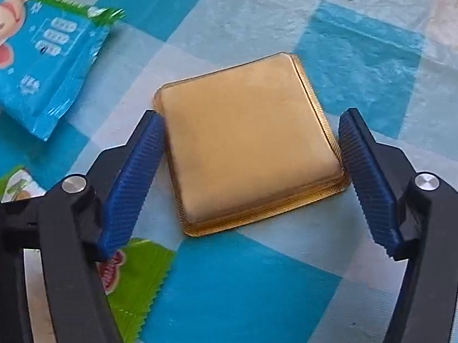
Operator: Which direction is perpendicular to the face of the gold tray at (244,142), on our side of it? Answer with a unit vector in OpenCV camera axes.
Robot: (-0.13, -0.26, -0.96)
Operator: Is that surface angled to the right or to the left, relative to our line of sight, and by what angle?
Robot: left by 5°
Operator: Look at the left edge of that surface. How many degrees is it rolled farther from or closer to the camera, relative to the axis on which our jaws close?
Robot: farther by 3°
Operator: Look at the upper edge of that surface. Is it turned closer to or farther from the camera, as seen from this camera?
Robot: farther
